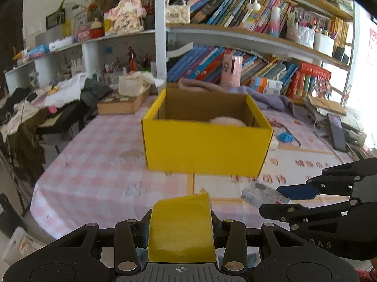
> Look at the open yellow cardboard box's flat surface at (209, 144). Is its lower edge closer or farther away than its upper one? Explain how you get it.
Normal (right, down, forward): x=-0.07, y=0.54, z=-0.84
Result: Farther away
